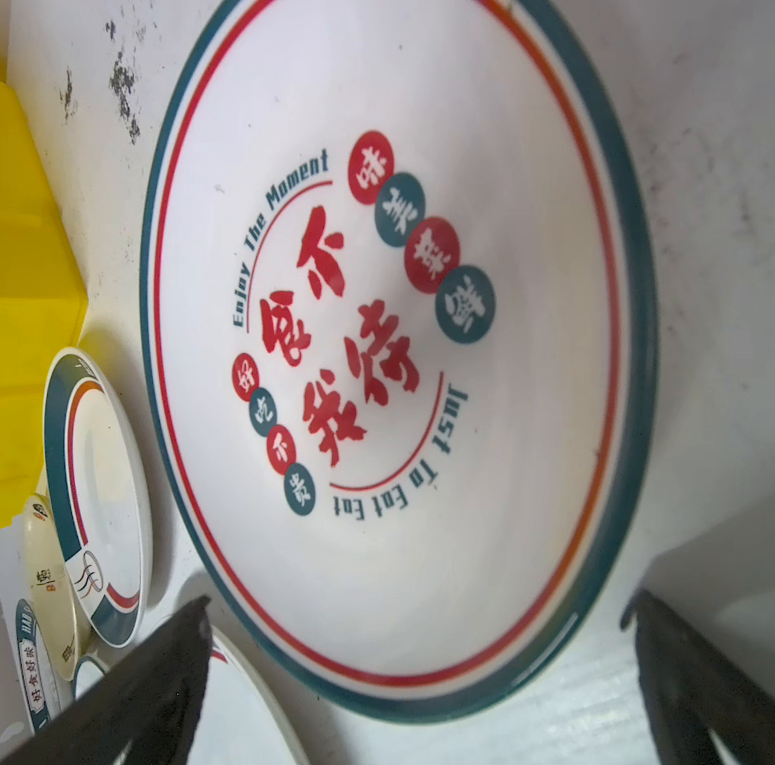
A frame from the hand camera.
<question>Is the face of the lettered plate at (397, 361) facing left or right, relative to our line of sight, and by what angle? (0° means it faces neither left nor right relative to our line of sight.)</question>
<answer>left by 39 deg</answer>
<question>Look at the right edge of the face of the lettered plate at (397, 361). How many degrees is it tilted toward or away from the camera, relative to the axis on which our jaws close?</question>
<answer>toward the camera by 36 deg</answer>
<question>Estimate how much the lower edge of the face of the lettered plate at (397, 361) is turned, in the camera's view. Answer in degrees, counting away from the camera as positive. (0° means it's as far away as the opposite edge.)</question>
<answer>6</answer>
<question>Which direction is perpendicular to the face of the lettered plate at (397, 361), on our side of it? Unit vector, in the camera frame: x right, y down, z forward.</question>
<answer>x=-0.64, y=0.11, z=-0.76</answer>
